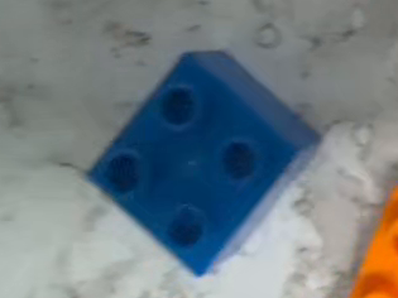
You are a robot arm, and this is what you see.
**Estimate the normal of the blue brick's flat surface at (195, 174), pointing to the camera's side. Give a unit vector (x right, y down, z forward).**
(-0.35, 0.10, -0.93)

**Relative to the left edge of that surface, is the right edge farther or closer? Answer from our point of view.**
Closer.

